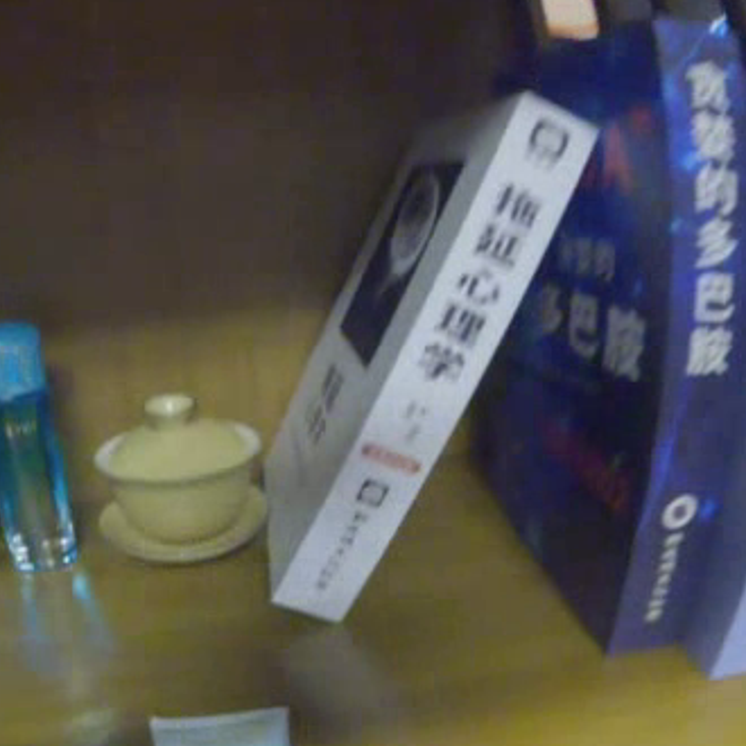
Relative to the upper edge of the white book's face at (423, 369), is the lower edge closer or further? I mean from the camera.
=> Further
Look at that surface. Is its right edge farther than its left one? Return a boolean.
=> True
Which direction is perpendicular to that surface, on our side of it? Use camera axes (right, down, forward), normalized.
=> (0.12, 0.20, -0.97)
